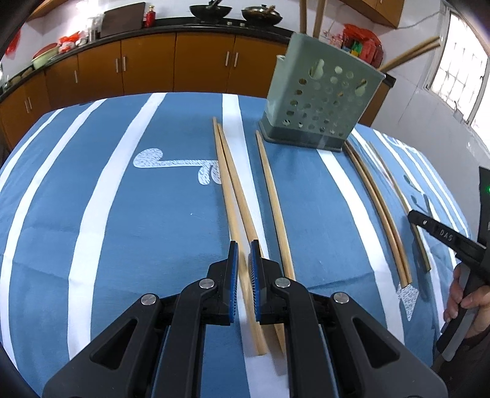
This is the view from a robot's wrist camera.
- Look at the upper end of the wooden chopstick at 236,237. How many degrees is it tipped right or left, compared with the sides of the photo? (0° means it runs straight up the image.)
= 11 degrees left
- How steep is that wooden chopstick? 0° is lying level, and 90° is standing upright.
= 0 degrees
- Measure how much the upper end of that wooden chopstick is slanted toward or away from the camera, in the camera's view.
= 39 degrees away
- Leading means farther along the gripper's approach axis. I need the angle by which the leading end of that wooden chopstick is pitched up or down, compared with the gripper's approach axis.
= 38 degrees up
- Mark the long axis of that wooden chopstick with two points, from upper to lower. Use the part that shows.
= 214,117 and 262,355
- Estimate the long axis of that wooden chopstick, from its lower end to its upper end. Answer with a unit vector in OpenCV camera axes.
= (-0.20, -0.79, 0.58)
